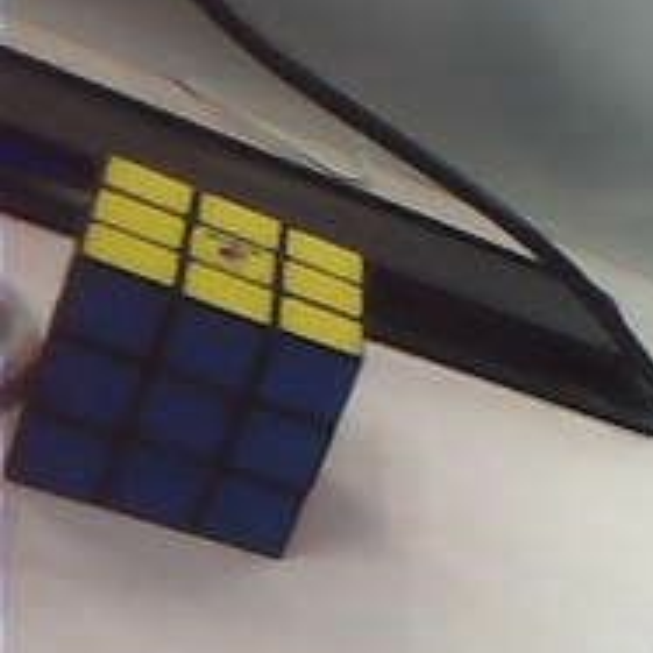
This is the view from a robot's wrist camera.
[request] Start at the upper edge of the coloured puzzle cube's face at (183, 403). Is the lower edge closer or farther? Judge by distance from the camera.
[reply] farther
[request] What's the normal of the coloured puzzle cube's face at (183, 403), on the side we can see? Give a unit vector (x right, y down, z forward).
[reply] x=-0.03, y=0.45, z=-0.89
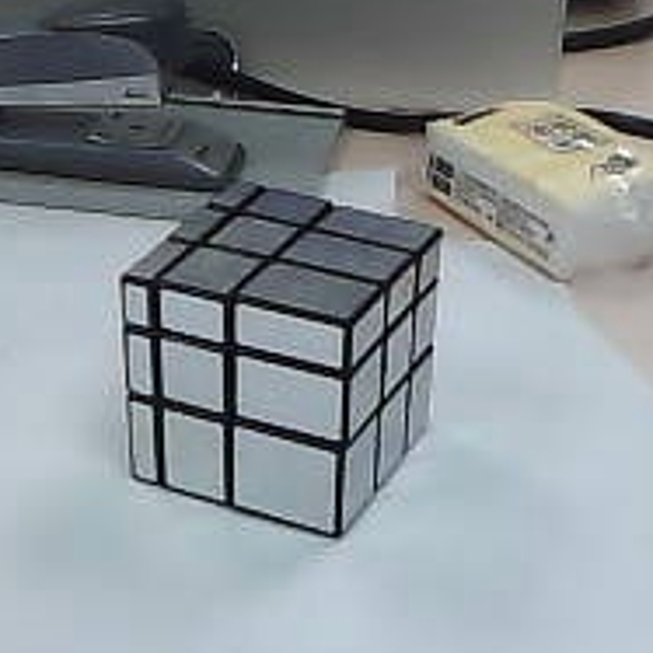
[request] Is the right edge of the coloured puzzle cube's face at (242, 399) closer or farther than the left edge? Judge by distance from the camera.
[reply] closer
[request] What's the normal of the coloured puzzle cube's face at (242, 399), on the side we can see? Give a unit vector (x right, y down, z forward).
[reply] x=-0.41, y=0.45, z=-0.80
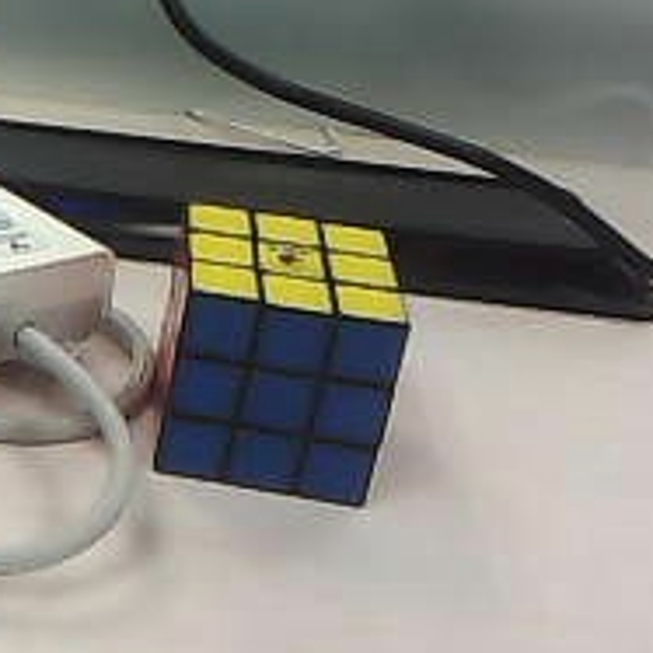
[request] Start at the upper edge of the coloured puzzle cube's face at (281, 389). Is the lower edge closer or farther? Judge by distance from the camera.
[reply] farther
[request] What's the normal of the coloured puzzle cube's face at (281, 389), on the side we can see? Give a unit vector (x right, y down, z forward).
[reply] x=0.10, y=0.49, z=-0.87
